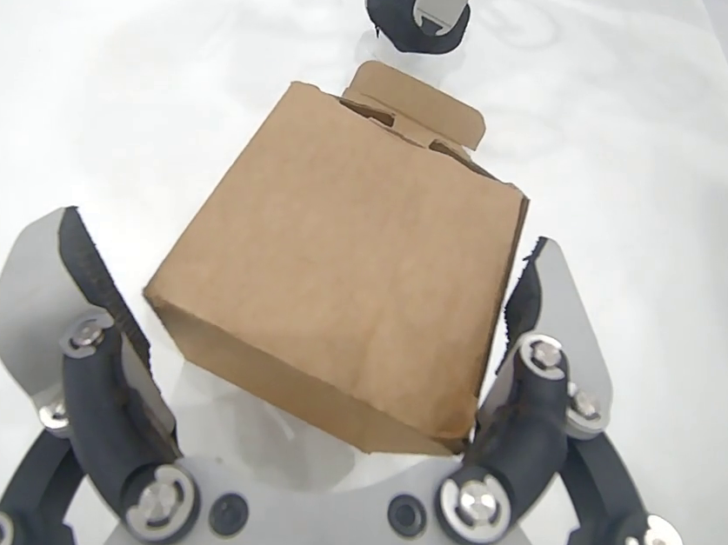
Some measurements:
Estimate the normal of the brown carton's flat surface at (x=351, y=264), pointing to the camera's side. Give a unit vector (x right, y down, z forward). [0.26, -0.40, -0.88]
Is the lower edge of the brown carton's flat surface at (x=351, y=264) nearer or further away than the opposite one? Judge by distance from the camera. Nearer
